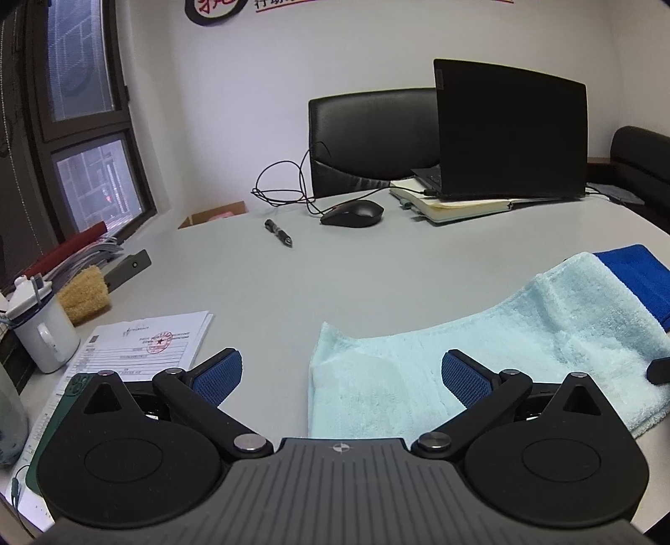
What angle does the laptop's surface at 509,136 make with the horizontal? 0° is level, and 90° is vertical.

88°.

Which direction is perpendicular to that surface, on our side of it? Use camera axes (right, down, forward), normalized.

x=0.02, y=0.45, z=-0.89

